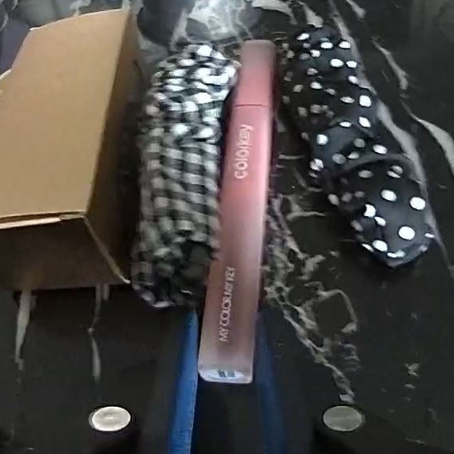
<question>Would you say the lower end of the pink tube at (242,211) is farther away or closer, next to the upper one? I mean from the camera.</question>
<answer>Closer</answer>
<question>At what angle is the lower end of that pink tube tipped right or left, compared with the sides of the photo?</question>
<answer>Left by 6 degrees</answer>
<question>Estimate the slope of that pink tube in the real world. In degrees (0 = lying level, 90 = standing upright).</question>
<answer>3 degrees</answer>
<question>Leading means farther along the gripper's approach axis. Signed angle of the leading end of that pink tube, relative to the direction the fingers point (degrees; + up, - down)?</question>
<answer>41</answer>
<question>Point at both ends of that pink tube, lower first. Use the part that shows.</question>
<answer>(223,382) and (259,40)</answer>
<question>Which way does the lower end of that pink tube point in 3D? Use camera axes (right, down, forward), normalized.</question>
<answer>(-0.10, 0.86, -0.50)</answer>
